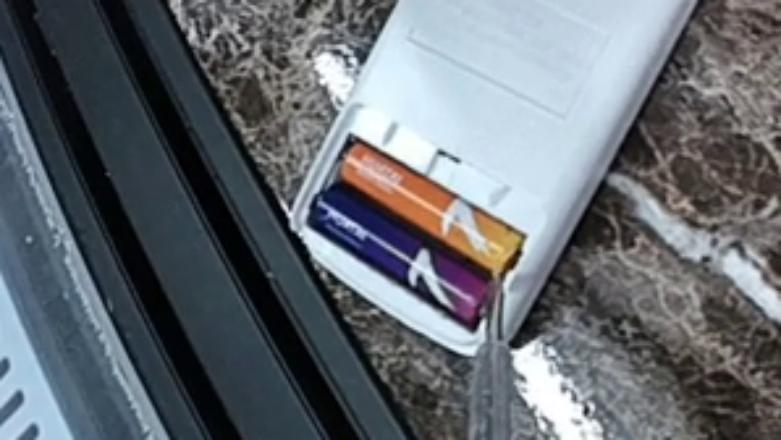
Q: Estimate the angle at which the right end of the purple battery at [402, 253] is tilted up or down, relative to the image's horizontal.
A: 31 degrees down
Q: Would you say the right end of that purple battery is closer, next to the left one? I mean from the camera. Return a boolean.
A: true
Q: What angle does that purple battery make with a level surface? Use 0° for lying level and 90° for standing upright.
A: 0 degrees
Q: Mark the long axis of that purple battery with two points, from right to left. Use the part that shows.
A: [489, 306] and [315, 200]
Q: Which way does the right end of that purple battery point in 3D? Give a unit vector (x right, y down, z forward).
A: x=0.78, y=0.47, z=-0.42
